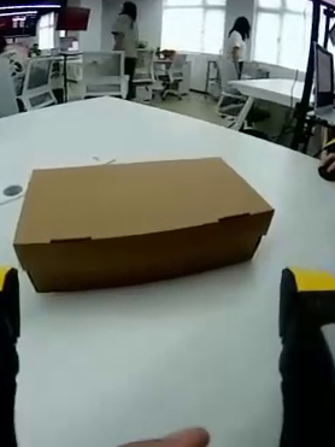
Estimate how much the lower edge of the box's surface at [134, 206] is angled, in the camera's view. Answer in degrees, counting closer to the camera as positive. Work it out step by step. Normal (right, down, forward): x=0.09, y=-0.76, z=-0.65
Result: 53
